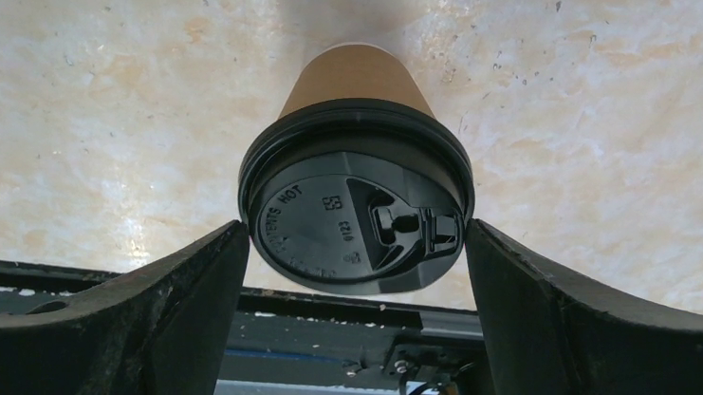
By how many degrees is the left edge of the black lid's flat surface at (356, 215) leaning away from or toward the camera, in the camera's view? 4 deg away from the camera.
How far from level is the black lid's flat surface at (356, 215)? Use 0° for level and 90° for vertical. 4 deg.
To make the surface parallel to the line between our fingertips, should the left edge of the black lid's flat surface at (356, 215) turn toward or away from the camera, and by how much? Turn it 2 deg toward the camera.
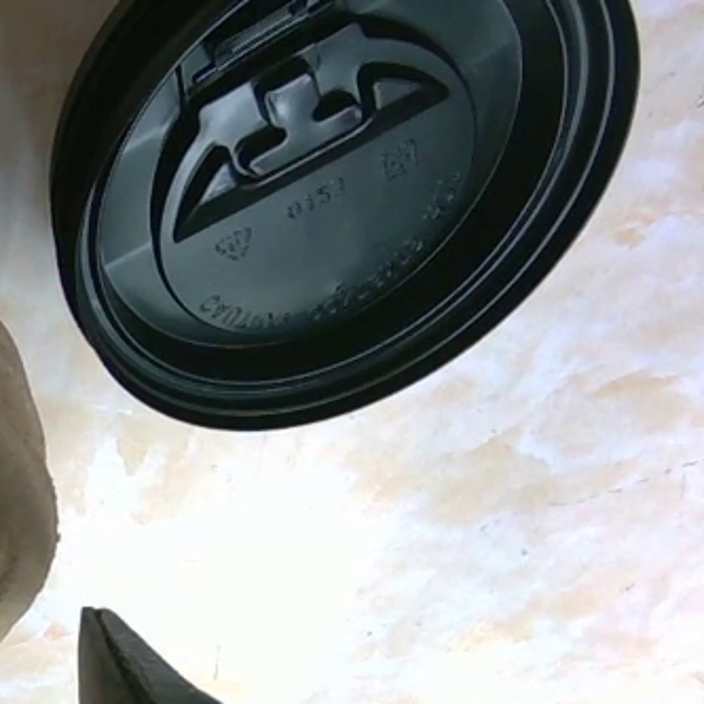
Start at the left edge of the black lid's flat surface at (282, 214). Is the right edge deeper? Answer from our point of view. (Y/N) Y
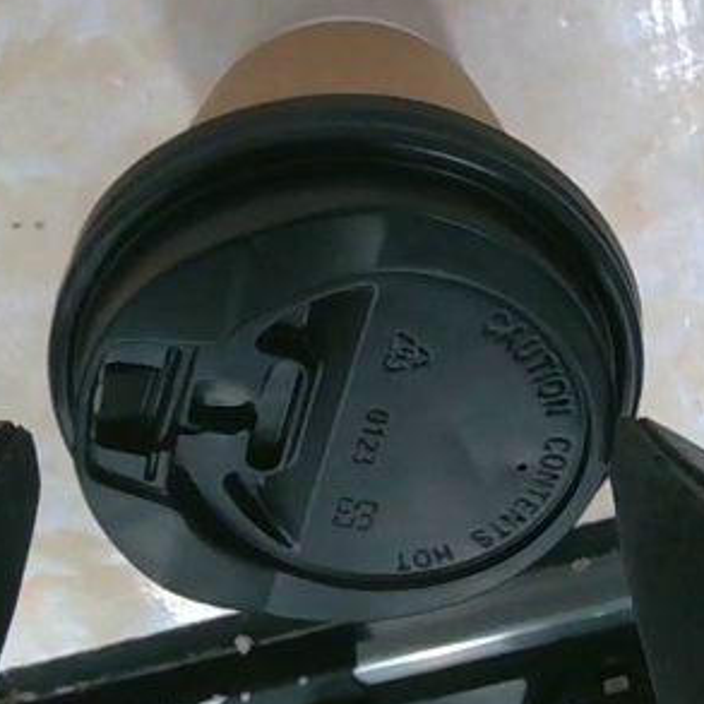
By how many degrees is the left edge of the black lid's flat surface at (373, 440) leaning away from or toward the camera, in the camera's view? 4 deg toward the camera.
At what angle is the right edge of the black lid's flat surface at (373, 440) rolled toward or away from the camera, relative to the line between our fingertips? 1 deg away from the camera.
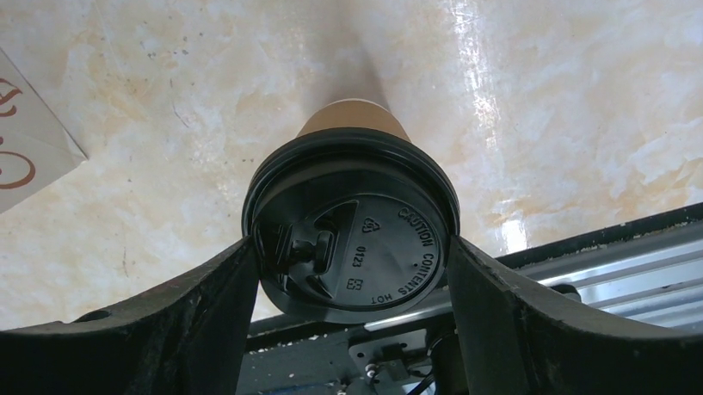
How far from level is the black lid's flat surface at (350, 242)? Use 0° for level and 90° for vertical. 3 deg.
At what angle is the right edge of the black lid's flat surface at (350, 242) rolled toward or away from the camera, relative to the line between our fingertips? 0 deg.
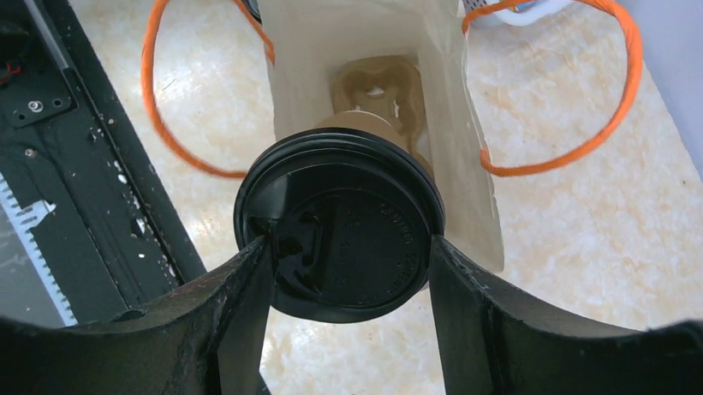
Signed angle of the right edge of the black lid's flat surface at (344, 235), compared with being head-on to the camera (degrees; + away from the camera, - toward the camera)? -5
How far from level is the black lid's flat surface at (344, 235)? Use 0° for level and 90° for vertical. 24 deg.
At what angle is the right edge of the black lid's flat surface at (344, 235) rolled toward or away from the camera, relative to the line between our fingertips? 2 deg toward the camera.
